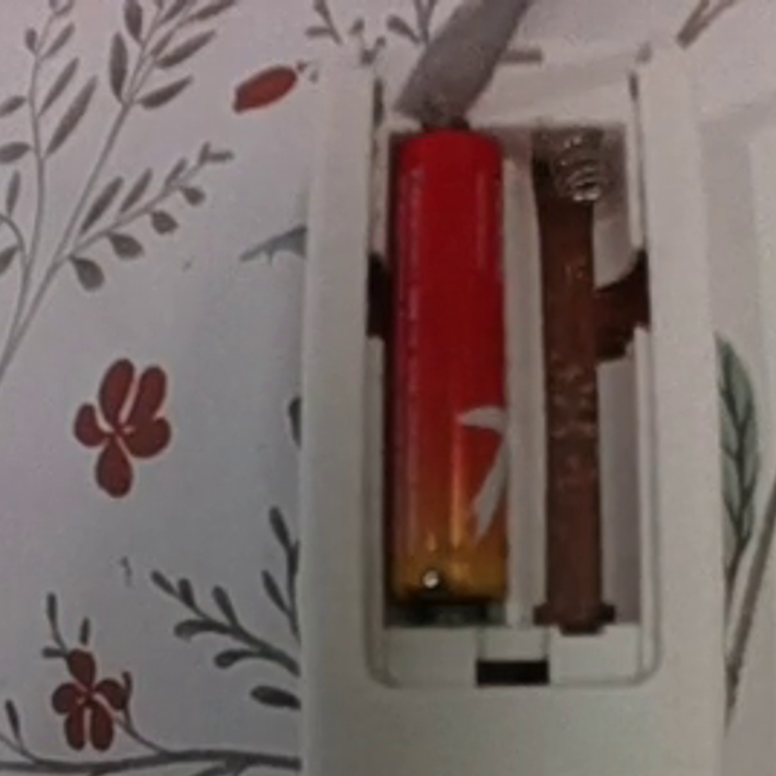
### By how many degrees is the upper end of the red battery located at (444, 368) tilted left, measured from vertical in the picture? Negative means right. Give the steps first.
Ends: upper (444, 131); lower (448, 604)
Result: 1

